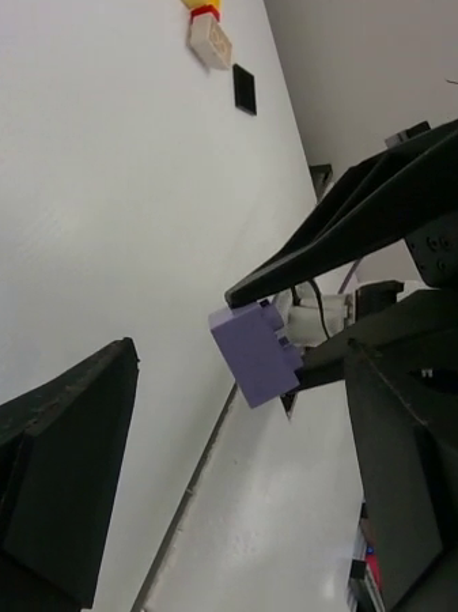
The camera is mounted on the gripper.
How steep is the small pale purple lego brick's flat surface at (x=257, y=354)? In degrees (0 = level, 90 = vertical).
60 degrees
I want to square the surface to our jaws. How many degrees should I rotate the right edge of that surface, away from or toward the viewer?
Turn it 6 degrees toward the viewer
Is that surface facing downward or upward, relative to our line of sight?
Downward
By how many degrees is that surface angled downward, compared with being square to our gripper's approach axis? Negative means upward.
-43
